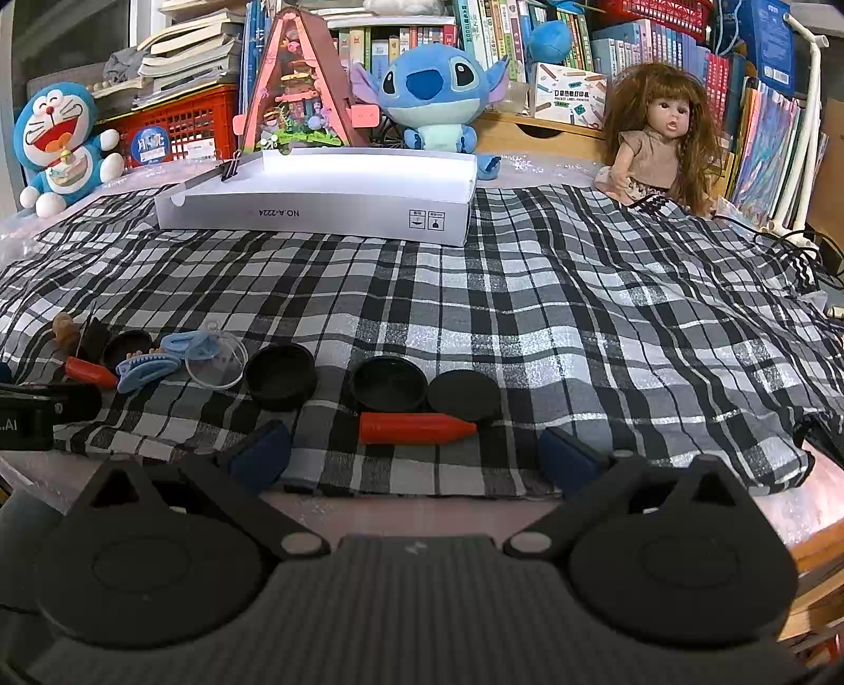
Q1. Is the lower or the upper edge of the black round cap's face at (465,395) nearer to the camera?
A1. lower

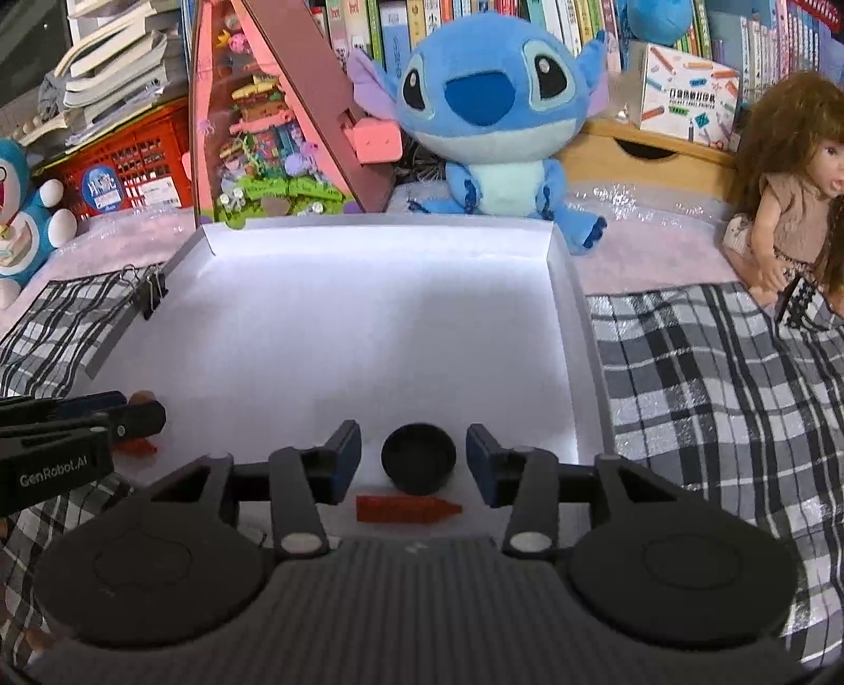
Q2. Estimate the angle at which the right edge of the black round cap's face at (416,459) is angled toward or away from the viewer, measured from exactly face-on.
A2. toward by 8°

